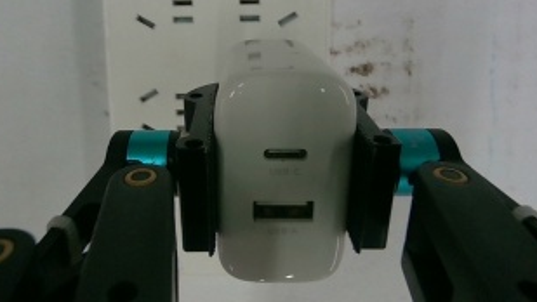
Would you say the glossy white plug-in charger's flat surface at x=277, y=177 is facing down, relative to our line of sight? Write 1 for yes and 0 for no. 1
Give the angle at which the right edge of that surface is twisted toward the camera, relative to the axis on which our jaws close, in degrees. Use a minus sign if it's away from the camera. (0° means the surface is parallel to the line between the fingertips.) 0
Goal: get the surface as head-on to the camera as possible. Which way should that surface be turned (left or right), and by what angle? Turn it 7 deg left
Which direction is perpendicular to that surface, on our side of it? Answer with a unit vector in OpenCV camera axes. [0.09, 0.38, -0.92]
